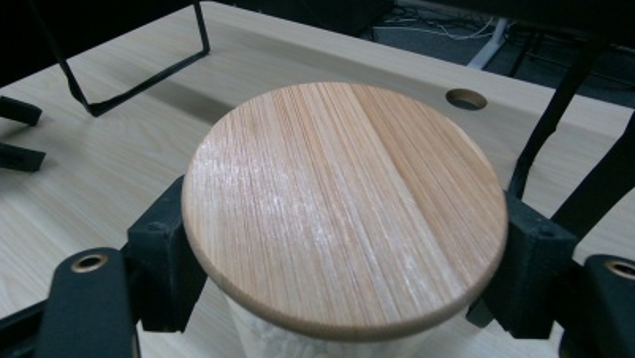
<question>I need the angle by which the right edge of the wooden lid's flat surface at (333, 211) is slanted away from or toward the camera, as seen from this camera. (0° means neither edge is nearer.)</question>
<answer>Away from the camera by 6 degrees</answer>
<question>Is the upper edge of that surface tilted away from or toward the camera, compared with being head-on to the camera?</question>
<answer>Away from the camera</answer>
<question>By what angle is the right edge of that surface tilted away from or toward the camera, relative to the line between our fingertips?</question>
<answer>0 degrees</answer>
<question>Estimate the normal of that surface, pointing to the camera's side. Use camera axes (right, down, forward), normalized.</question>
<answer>x=0.05, y=-0.67, z=-0.74</answer>
